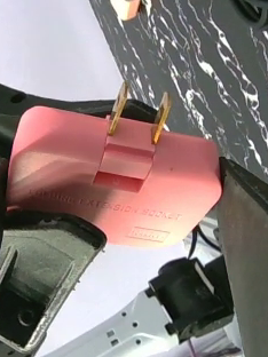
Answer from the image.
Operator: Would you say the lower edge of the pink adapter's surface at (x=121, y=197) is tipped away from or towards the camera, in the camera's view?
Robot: away
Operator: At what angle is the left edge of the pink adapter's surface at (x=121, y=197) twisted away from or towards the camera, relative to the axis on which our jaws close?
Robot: 1 deg away
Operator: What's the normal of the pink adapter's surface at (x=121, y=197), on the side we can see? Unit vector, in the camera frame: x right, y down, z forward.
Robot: x=0.01, y=0.75, z=-0.66
